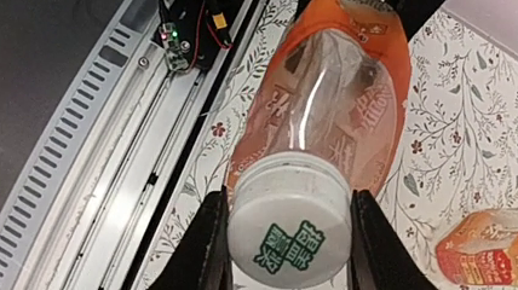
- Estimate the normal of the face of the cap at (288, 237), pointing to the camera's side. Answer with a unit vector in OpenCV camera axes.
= x=-0.08, y=0.33, z=-0.94
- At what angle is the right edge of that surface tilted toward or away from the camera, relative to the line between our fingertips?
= 1° toward
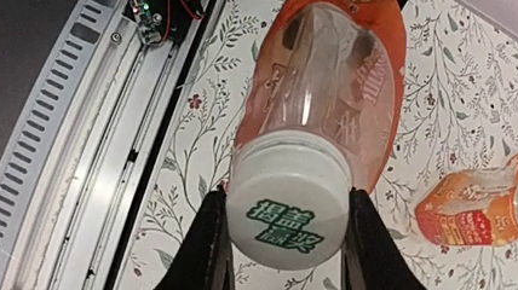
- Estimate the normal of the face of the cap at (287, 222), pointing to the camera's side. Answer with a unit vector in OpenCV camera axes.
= x=-0.15, y=0.50, z=-0.86
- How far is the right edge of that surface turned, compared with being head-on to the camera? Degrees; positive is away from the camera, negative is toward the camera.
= -6
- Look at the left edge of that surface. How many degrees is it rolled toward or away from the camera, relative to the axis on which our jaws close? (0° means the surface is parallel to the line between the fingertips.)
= 5° away
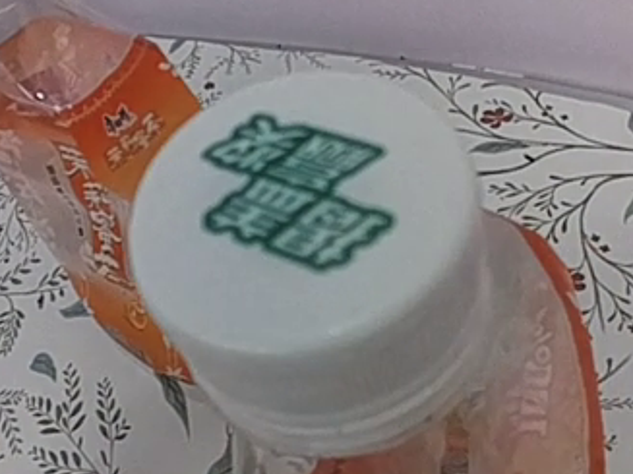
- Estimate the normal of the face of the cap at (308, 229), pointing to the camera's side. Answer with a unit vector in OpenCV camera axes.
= x=-0.20, y=-0.58, z=-0.79
